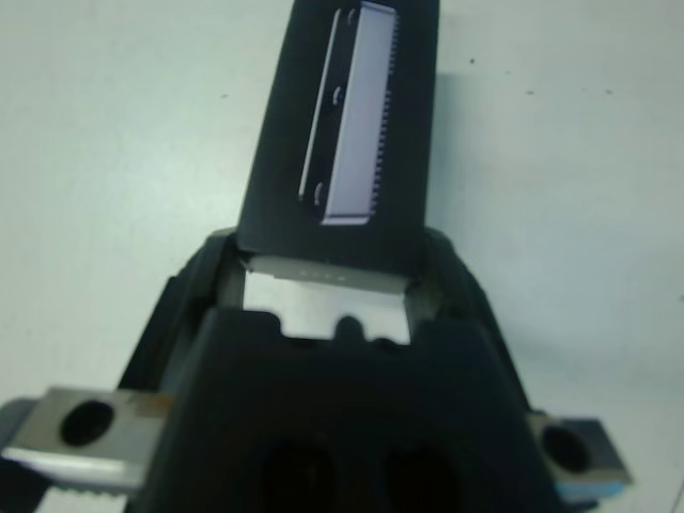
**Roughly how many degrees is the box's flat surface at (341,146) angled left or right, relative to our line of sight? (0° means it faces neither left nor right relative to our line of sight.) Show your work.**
Normal (right, down, forward): x=0.02, y=-0.20, z=-0.98
Result: right by 1°

